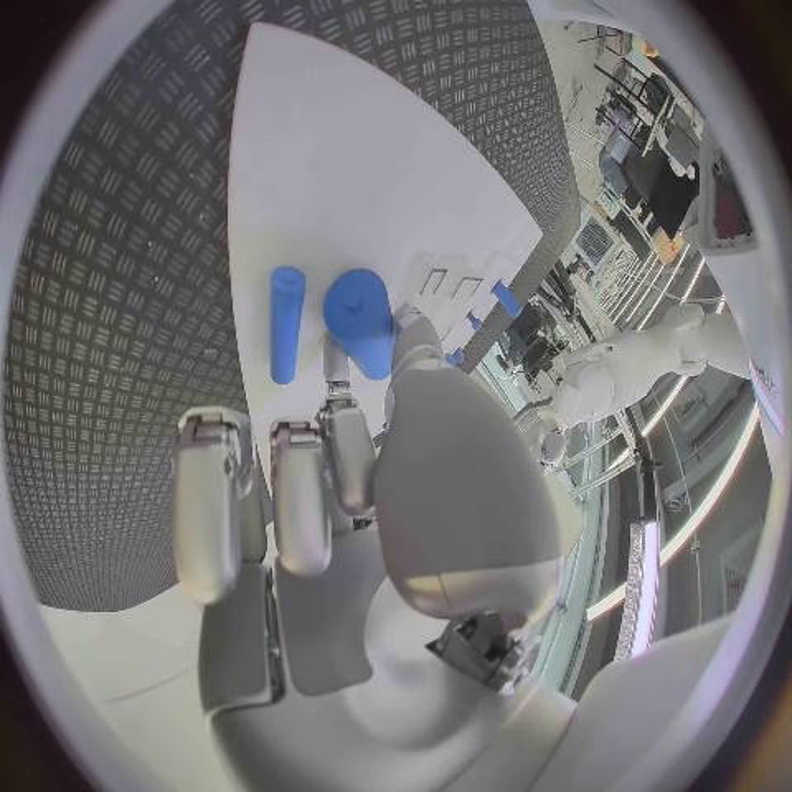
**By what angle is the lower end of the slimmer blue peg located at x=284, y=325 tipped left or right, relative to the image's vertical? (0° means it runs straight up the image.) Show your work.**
Ends: lower x=283, y=383; upper x=289, y=267
Result: 3 deg left

